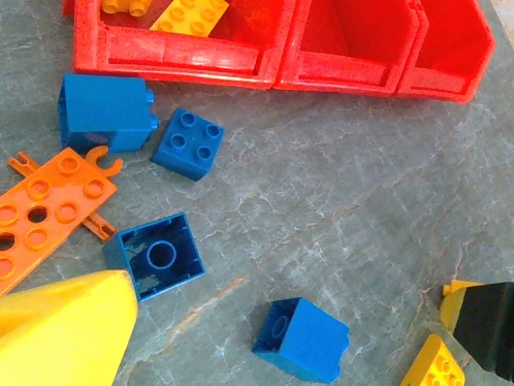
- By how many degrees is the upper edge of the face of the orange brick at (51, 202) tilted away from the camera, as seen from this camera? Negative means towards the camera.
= 14
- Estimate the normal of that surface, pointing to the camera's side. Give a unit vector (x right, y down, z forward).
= x=0.43, y=-0.25, z=-0.87
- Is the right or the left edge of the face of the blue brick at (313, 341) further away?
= The right edge
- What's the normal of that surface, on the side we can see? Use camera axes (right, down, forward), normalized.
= x=0.46, y=-0.21, z=-0.87
